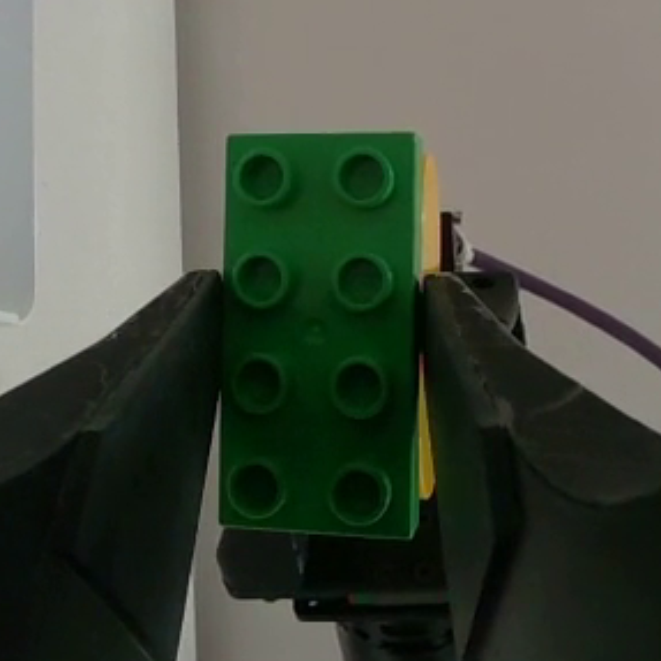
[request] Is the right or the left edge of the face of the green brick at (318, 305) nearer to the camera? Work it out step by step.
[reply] Normal (right, down, forward): x=-0.17, y=0.02, z=-0.99
Result: right
